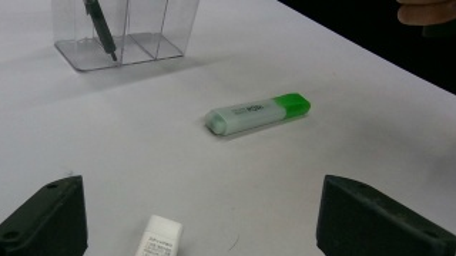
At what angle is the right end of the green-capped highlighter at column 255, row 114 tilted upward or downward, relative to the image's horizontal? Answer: upward by 13 deg
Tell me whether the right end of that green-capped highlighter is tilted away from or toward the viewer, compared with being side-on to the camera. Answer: away from the viewer
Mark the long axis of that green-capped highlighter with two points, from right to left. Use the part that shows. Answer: column 309, row 101 and column 206, row 125
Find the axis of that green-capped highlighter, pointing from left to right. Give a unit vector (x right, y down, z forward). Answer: x=0.73, y=-0.18, z=0.66
